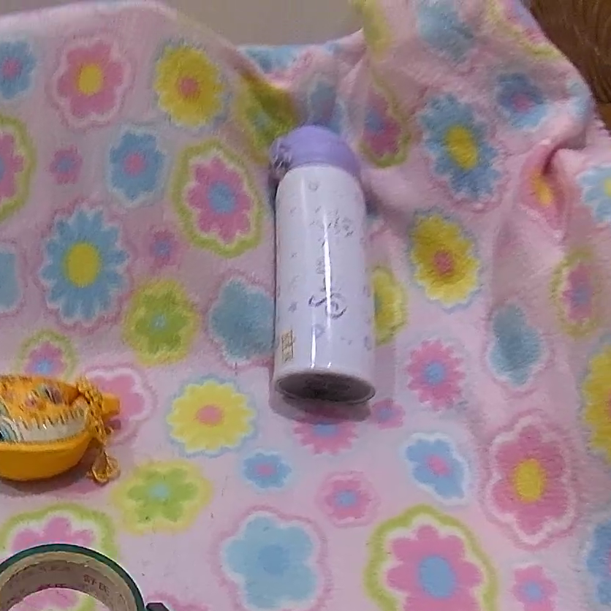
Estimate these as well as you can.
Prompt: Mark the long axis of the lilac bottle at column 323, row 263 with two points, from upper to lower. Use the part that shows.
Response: column 305, row 126 and column 329, row 402

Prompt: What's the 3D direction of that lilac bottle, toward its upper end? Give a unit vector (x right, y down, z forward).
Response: (-0.01, -0.89, 0.46)

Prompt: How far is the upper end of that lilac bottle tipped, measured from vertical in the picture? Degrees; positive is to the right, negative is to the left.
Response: -5

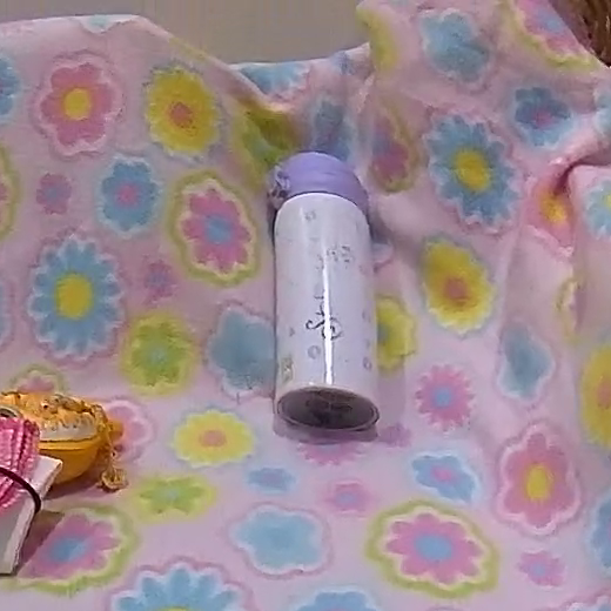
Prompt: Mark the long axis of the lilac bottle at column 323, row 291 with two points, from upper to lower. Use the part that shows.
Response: column 311, row 153 and column 328, row 431

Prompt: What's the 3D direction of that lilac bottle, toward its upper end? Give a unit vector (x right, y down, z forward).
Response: (0.00, -0.85, 0.53)

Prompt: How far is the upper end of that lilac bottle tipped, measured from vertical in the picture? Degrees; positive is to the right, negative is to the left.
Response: -3

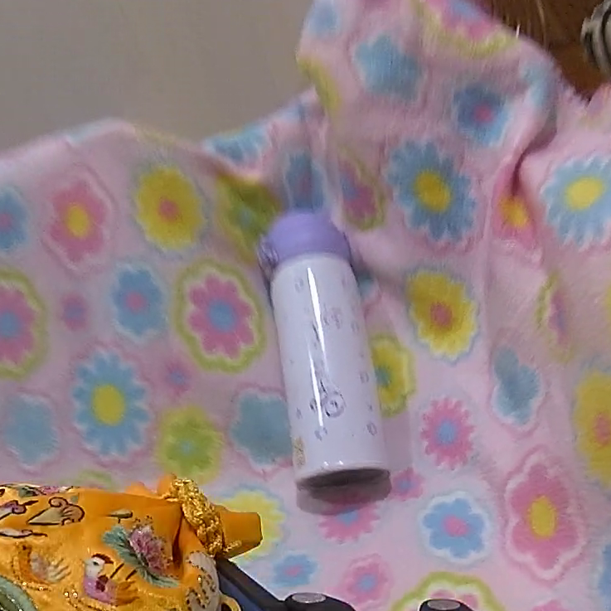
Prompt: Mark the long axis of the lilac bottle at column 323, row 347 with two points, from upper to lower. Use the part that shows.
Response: column 296, row 211 and column 340, row 486

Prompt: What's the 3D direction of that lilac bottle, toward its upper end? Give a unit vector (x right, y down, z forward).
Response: (-0.14, -0.87, 0.48)

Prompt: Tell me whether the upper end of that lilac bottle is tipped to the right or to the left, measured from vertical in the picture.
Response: left

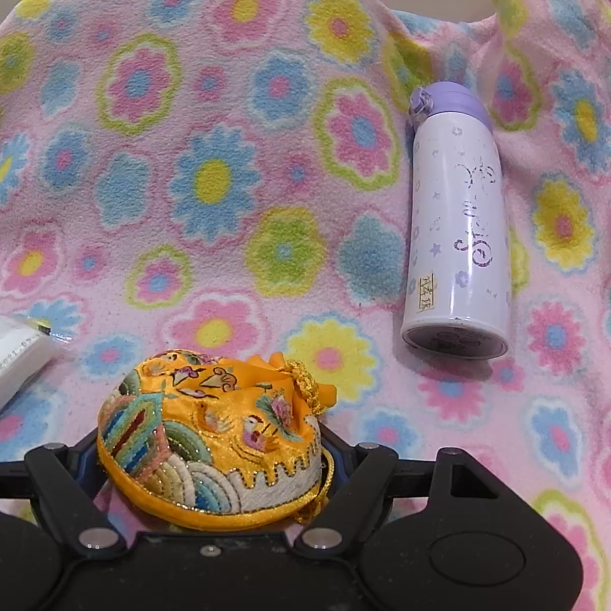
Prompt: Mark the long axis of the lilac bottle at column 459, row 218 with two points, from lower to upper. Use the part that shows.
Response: column 455, row 357 and column 441, row 81

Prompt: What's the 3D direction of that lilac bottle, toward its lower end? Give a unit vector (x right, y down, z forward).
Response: (-0.19, 0.92, -0.33)

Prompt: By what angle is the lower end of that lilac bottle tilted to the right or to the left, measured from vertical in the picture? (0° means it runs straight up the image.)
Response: 3° right

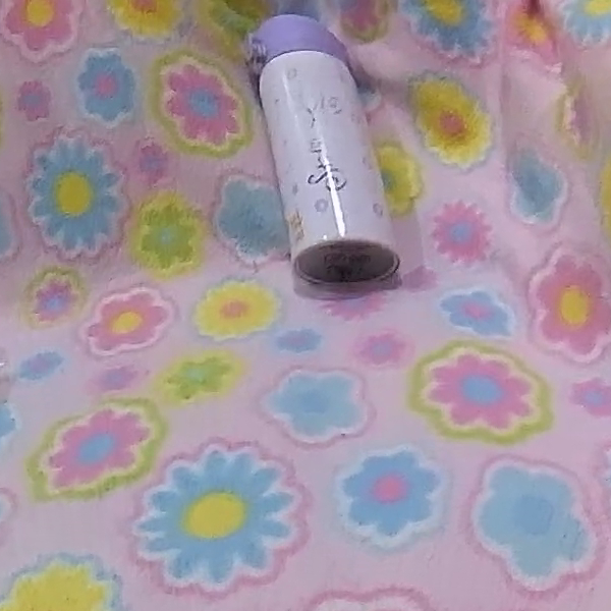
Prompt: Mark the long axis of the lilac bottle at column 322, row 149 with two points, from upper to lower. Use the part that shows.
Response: column 280, row 14 and column 354, row 288

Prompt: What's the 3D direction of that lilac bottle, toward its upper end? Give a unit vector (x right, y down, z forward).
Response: (-0.11, -0.90, 0.42)

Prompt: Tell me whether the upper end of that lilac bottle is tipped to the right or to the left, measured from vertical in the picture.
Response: left

